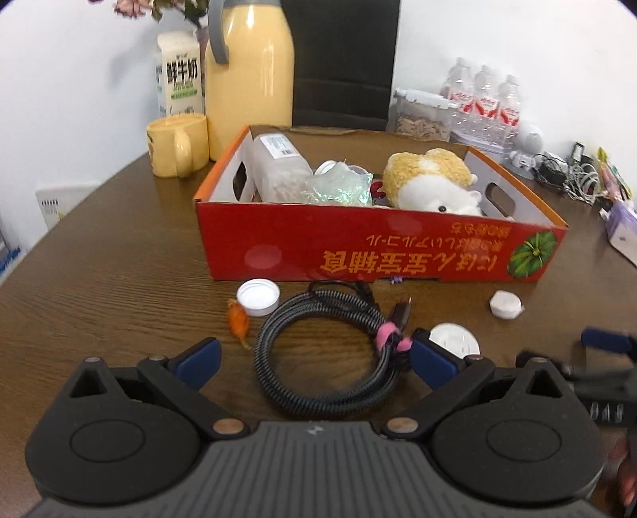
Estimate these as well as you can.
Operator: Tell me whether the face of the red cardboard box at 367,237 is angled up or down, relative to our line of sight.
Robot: Down
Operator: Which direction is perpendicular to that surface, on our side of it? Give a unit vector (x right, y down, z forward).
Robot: (0.05, 0.67, -0.74)
